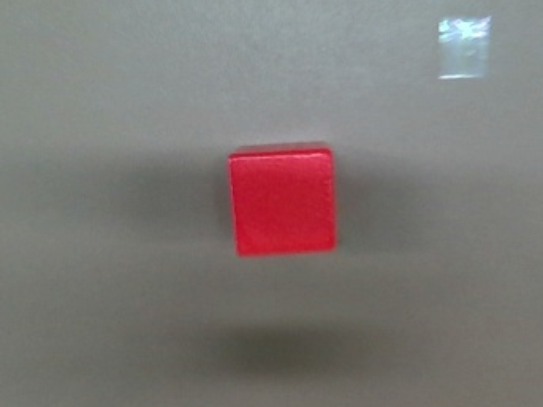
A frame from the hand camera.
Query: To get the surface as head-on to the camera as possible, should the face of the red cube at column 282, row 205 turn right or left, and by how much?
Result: Turn it right by 1°.
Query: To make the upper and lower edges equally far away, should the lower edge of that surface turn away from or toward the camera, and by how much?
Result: Turn it toward the camera by 9°.
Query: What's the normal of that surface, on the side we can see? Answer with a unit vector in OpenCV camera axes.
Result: (-0.04, 0.15, -0.99)
